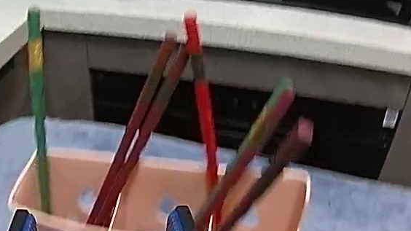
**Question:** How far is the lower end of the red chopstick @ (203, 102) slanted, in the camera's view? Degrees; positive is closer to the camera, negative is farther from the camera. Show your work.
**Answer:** Ends: lower (215, 191); upper (189, 14)
Axis, upper to lower (right, down, forward): x=0.13, y=0.87, z=0.47
Result: -28

